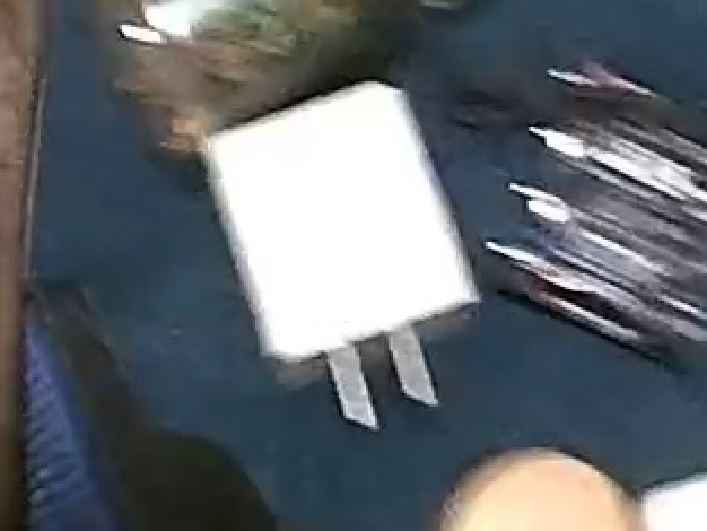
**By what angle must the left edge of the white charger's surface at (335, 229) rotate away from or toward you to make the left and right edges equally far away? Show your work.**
Normal (right, down, forward): (0.10, -0.29, -0.95)
Result: Turn it 5 degrees away from me

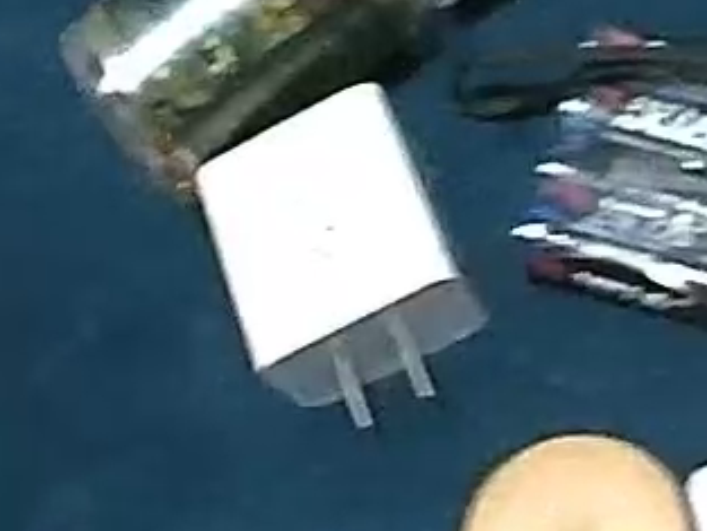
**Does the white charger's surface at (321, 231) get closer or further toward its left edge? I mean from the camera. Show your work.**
Normal (right, down, forward): (-0.35, -0.37, -0.86)
Result: Further

